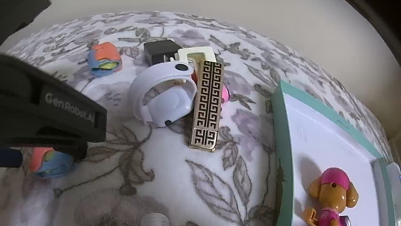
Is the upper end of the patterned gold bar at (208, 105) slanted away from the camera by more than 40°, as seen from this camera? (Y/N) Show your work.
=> Ends: upper (212, 61); lower (203, 150)
Axis, lower to upper (right, down, forward): x=0.13, y=-0.95, z=0.28
Result: N
